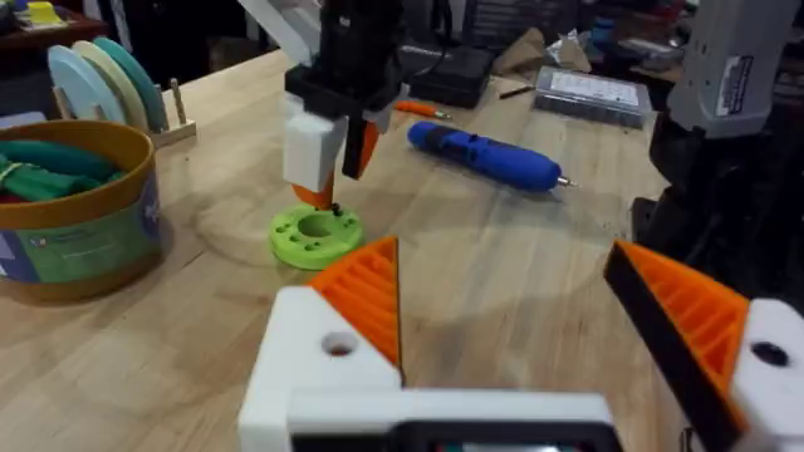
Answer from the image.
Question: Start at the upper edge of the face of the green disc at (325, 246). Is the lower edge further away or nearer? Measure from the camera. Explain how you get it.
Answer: Normal (right, down, forward): [0.09, -0.80, -0.60]
Result: Nearer

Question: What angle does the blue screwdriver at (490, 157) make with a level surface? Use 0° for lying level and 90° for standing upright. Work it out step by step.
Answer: Ends: right (574, 188); left (409, 128)
Axis, left to right (right, down, forward): [0.82, 0.39, -0.42]
Up: [0.10, -0.81, -0.58]
Result: 1 degree

